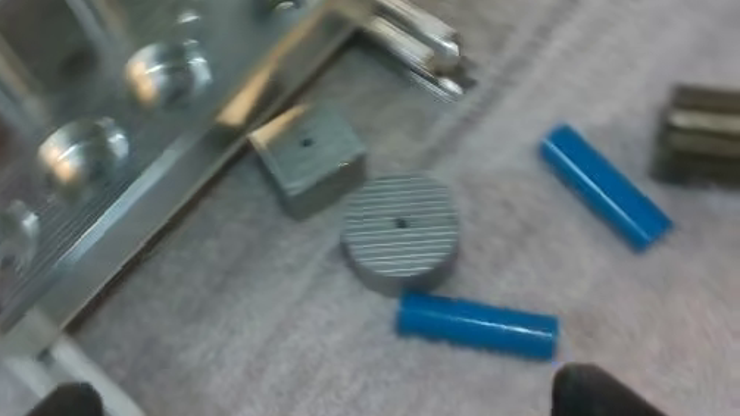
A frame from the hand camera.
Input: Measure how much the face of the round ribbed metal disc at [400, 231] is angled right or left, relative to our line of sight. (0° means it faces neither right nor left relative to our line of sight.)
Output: Left by 5 degrees.
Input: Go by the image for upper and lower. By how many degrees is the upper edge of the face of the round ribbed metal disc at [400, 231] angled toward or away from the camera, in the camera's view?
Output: Away by 22 degrees.
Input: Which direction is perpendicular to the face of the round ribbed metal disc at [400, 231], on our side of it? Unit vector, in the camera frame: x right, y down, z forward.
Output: x=-0.11, y=-0.40, z=-0.91
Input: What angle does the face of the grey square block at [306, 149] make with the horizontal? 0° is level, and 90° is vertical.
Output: 2 degrees.
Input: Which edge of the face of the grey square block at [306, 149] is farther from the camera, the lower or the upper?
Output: Upper.
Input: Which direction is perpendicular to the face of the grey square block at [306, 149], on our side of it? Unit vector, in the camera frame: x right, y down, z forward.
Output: x=-0.12, y=-0.40, z=-0.91
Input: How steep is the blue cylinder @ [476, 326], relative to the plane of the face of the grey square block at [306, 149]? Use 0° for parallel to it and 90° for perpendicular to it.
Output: 3 degrees.
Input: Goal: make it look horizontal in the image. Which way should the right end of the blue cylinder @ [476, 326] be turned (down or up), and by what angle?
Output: Turn it up by 12 degrees.
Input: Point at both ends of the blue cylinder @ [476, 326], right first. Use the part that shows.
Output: [557, 343] and [398, 309]
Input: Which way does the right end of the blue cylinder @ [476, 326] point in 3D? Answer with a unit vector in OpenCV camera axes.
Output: x=0.97, y=0.18, z=-0.15
